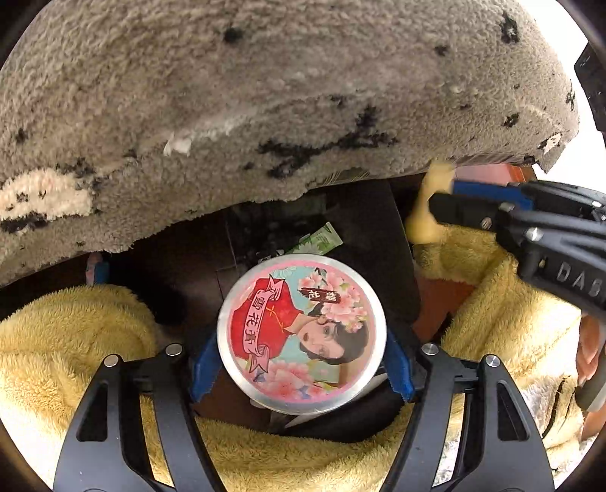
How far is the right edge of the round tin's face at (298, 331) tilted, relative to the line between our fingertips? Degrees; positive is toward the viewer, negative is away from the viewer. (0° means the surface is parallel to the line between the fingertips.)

0

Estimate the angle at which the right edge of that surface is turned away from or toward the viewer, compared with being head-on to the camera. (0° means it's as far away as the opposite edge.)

0 deg.

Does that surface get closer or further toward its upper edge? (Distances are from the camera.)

Further.

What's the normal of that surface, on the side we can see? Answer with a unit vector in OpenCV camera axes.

(0.01, -0.58, -0.82)

